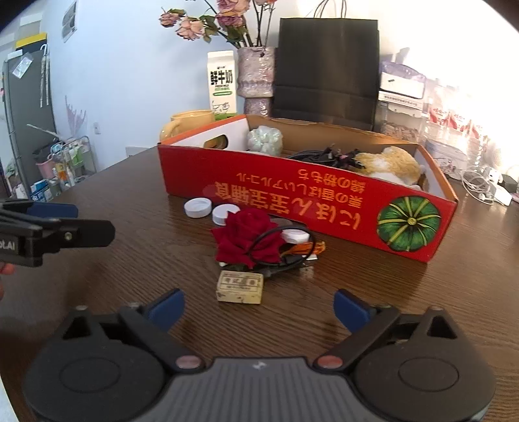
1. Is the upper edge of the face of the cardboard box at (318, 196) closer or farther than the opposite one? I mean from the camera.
closer
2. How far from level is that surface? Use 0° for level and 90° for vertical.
88 degrees
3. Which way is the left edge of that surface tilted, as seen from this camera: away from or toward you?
away from me
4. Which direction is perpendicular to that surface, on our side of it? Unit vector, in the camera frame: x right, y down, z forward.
(-0.43, 0.50, -0.75)
